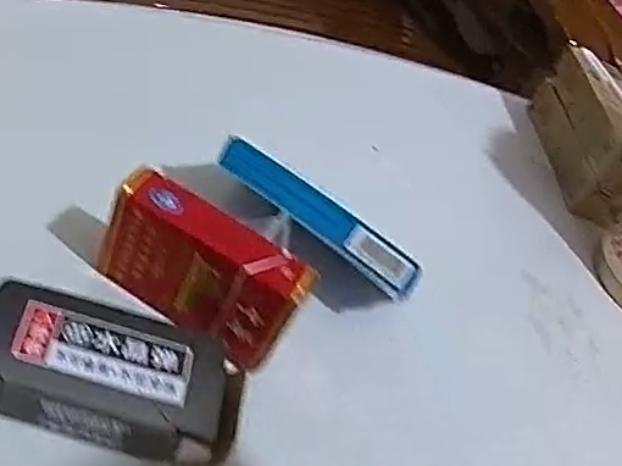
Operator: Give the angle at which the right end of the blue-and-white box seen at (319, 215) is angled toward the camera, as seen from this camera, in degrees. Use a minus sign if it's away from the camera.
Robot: 7
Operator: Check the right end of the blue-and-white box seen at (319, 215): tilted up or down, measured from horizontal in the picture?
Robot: Down
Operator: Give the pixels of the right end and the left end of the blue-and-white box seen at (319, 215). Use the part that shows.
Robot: (413, 286) and (222, 148)
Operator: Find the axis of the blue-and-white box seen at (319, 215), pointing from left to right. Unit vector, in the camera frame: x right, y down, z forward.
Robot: x=0.81, y=0.58, z=-0.11
